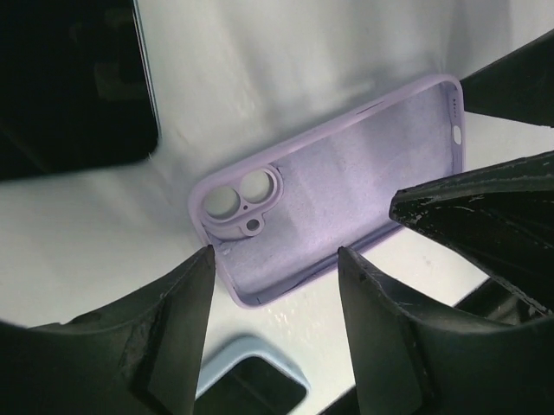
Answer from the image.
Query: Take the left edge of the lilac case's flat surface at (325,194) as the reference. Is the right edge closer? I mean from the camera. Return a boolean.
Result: false
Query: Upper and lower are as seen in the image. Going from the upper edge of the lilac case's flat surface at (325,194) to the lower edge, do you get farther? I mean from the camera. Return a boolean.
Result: true
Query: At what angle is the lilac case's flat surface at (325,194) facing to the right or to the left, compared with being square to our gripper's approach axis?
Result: to the right by 25°
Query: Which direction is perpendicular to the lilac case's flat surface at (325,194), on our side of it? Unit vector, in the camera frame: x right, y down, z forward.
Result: (0.38, 0.34, -0.86)
